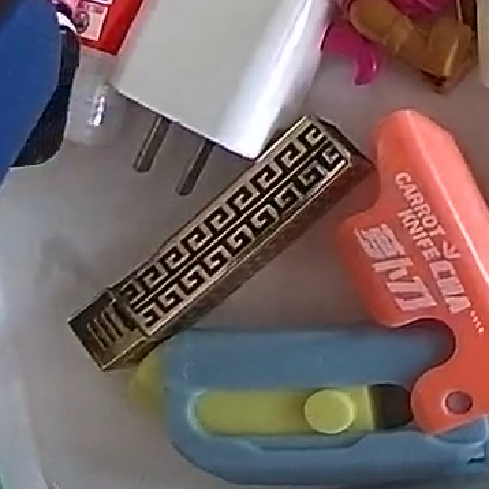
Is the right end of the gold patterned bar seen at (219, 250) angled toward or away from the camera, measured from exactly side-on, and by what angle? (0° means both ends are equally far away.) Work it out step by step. Ends: right (349, 138); left (86, 353)
Axis, left to right (right, down, forward): (0.73, -0.64, -0.24)
Result: 16 degrees toward the camera.
